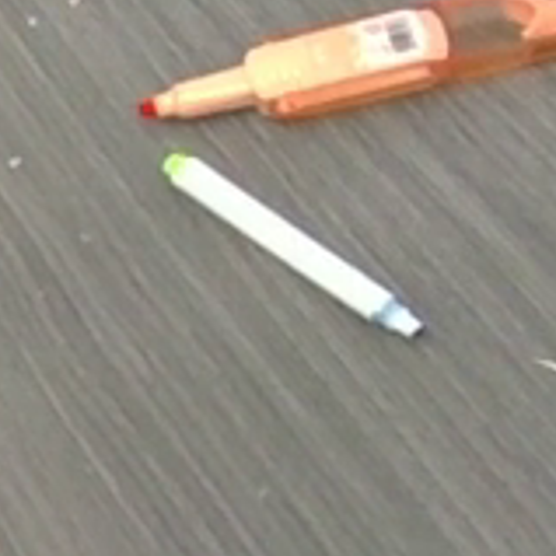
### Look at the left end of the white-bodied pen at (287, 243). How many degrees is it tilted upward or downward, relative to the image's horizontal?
Up by 34 deg

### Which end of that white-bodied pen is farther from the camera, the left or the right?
Left

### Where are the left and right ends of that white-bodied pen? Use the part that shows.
(164, 160) and (418, 333)

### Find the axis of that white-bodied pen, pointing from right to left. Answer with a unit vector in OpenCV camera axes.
(-0.72, -0.58, 0.37)

